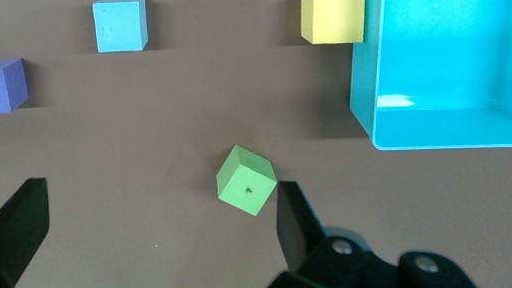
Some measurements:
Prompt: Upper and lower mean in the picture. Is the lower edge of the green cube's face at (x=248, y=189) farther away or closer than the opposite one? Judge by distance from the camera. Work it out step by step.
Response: Normal (right, down, forward): (0.11, 0.46, -0.88)
Result: farther away

